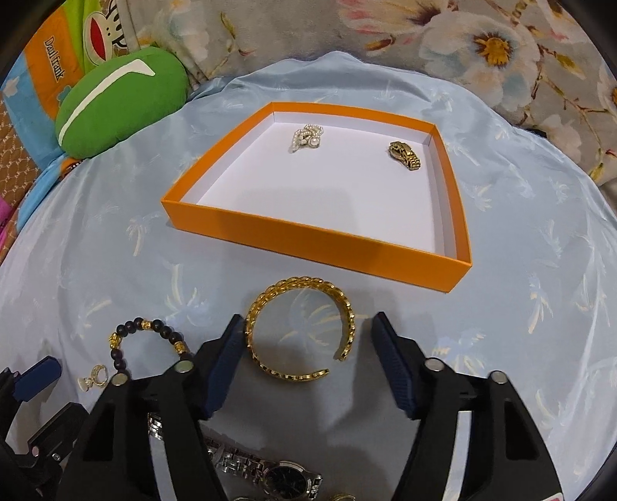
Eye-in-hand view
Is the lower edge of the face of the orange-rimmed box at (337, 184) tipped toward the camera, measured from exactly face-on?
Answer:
Yes.
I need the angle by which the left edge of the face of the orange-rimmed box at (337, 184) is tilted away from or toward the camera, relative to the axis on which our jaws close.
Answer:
2 deg away from the camera.
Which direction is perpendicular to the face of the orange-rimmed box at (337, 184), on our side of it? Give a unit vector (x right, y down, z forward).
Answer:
[-0.04, -0.59, -0.81]
